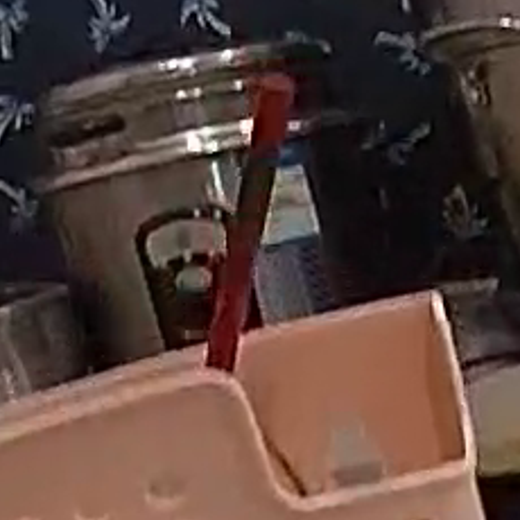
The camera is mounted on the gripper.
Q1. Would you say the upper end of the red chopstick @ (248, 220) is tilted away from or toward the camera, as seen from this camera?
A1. Toward.

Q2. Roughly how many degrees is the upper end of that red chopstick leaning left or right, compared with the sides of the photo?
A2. 12 degrees right.

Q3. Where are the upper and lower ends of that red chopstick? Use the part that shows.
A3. (280, 73) and (219, 370)

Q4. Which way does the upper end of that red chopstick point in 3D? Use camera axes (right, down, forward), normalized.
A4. x=0.18, y=-0.96, z=-0.21

